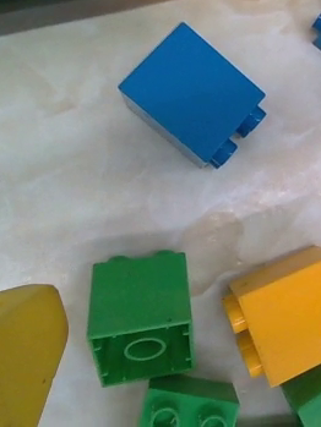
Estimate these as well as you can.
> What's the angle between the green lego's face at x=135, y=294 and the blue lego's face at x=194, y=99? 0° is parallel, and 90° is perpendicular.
48°
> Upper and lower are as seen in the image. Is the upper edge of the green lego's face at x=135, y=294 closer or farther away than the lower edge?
farther away
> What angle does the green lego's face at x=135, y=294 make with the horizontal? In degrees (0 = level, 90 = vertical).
47°
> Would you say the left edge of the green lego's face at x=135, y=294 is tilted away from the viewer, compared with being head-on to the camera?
yes
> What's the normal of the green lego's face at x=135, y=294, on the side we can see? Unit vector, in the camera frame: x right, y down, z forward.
(-0.09, -0.72, -0.69)
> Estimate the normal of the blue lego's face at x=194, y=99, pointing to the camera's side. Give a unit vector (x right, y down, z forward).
(-0.03, 0.02, -1.00)
